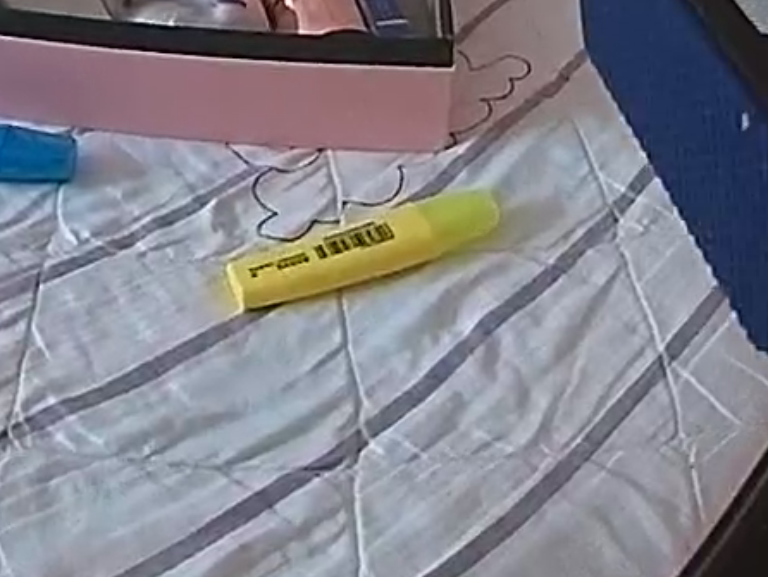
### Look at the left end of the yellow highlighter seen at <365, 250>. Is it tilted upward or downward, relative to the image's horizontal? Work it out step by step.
Ends: left <230, 289>; right <498, 203>
Result: Down.

